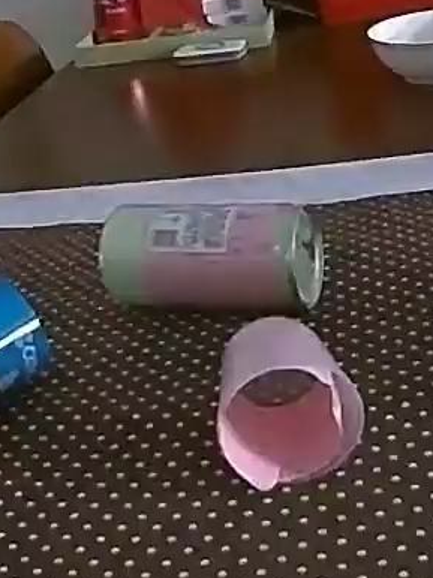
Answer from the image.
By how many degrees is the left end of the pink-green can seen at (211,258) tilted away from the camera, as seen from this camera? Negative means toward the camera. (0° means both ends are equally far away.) 20
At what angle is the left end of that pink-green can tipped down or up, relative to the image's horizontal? 0°.
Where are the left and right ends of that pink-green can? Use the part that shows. (99,256) and (323,258)
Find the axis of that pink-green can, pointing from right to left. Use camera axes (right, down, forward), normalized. x=-0.94, y=-0.01, z=0.33
